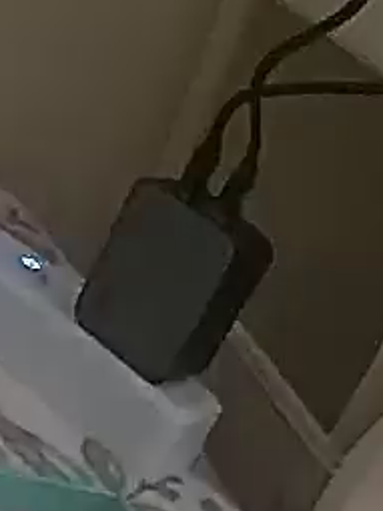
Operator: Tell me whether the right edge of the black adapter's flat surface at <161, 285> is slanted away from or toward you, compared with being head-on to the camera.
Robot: toward
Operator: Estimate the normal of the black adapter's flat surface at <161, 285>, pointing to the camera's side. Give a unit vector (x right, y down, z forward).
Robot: x=-0.34, y=0.10, z=-0.93
